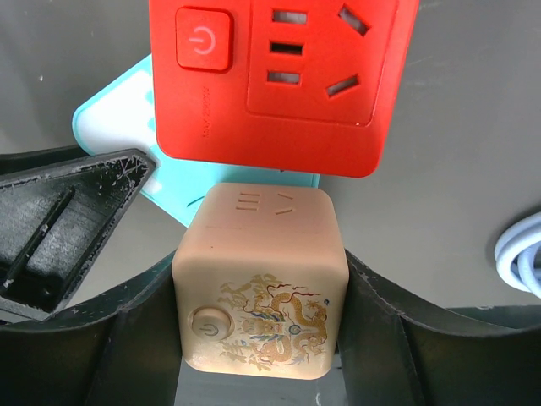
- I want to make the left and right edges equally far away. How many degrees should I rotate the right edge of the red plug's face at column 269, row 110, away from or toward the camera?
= turn it away from the camera by 6 deg
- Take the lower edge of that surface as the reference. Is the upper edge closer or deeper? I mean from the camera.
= closer
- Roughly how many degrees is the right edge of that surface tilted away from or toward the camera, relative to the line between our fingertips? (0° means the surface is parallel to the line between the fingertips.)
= toward the camera by 7 deg
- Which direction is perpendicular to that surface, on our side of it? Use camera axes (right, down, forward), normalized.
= (-0.11, 0.40, -0.91)
